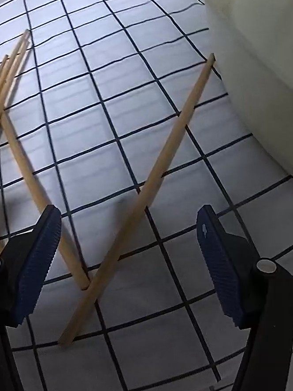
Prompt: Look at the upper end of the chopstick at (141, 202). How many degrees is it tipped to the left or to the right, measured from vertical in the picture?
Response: To the right by 27°

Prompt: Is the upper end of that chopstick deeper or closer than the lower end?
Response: Deeper

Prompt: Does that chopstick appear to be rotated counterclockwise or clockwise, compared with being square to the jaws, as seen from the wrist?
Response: Clockwise

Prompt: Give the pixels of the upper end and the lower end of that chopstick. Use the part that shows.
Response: (213, 54) and (62, 345)

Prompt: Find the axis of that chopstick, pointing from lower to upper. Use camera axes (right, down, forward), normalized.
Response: x=0.44, y=-0.86, z=0.28

